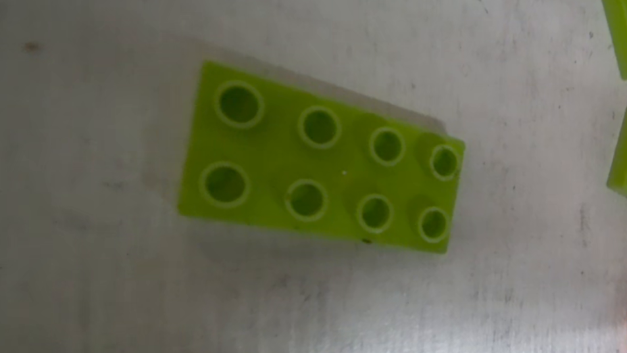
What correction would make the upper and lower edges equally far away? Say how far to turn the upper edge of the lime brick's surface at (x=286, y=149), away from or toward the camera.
Turn it 4 deg toward the camera.
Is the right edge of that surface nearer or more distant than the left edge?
More distant.
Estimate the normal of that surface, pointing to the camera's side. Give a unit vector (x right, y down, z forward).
x=0.20, y=-0.01, z=-0.98
